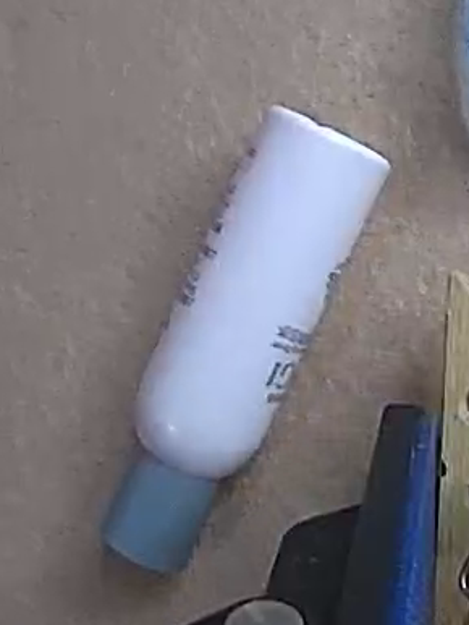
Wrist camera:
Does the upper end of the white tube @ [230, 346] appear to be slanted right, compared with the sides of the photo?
Yes
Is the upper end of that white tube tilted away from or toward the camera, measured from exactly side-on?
Toward
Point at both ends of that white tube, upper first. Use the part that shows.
[333, 128] and [133, 566]
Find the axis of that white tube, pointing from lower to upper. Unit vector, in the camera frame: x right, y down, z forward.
x=0.42, y=-0.89, z=-0.20
